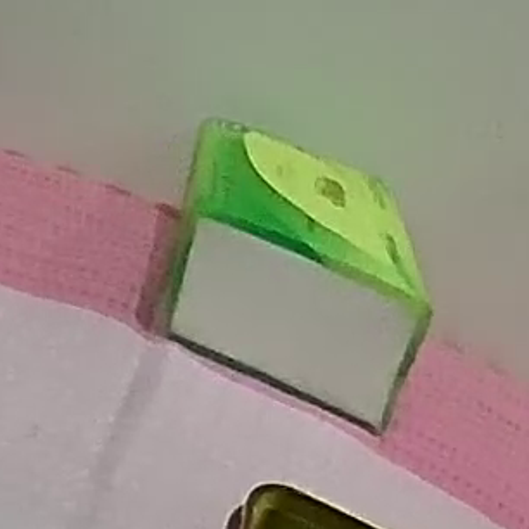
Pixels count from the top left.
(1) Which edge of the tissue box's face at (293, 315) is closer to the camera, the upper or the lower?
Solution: The upper edge
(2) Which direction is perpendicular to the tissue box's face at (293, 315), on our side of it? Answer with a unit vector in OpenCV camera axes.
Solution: x=-0.01, y=0.35, z=-0.94
